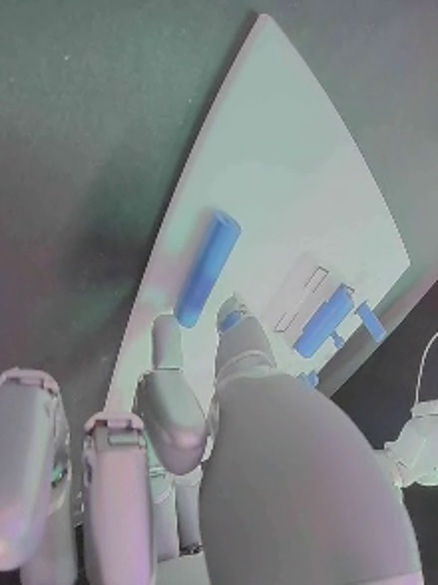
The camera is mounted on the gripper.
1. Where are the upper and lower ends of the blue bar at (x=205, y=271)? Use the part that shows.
(x=230, y=218) and (x=181, y=324)
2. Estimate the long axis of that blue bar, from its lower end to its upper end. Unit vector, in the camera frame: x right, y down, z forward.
[0.47, -0.75, -0.46]
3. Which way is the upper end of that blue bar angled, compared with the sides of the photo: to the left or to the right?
Right
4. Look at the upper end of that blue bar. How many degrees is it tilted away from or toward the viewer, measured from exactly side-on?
Toward by 26 degrees
